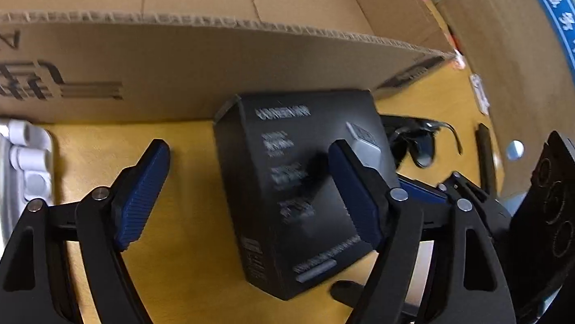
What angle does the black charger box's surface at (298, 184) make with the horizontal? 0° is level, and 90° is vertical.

3°

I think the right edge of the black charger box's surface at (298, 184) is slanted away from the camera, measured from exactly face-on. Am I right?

yep

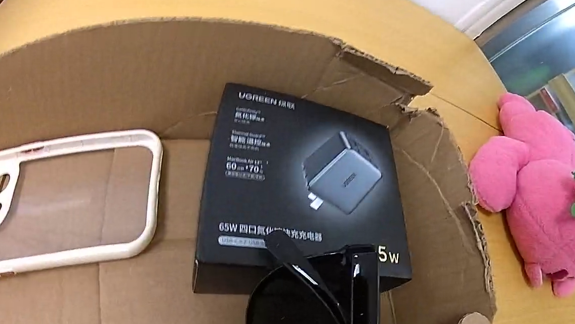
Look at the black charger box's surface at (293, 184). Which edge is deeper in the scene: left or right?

right

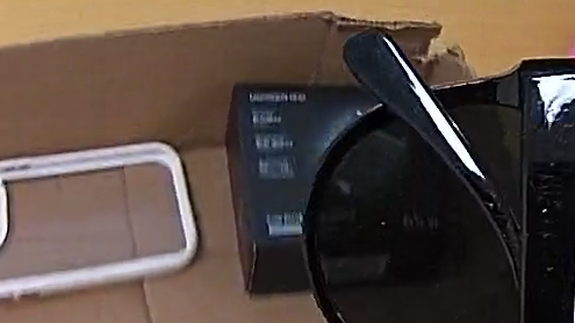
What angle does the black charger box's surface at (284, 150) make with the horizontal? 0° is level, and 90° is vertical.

2°

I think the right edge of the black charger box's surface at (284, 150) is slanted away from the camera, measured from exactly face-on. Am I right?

yep

